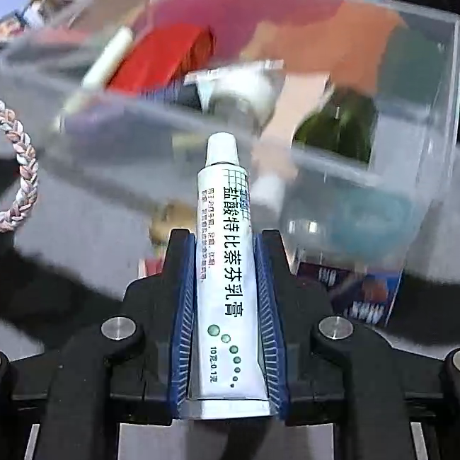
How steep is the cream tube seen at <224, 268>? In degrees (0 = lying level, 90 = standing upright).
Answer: 6 degrees.
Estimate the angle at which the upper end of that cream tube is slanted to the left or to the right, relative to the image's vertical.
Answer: 1 degree left.
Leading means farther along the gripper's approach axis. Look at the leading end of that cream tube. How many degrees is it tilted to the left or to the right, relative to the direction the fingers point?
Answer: 1 degree left.
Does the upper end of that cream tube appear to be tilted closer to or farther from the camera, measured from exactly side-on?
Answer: Farther.
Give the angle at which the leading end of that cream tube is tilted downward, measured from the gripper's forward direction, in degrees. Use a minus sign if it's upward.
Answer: -34
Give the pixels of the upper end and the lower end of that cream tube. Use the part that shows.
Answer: <222, 133> and <226, 401>
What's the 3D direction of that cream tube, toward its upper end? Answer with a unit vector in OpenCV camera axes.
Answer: (-0.02, -0.87, 0.48)
